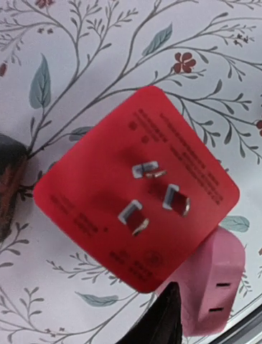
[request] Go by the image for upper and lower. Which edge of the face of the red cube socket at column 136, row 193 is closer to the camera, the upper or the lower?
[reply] upper
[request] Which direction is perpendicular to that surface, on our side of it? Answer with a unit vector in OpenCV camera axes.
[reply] x=0.13, y=0.09, z=-0.99
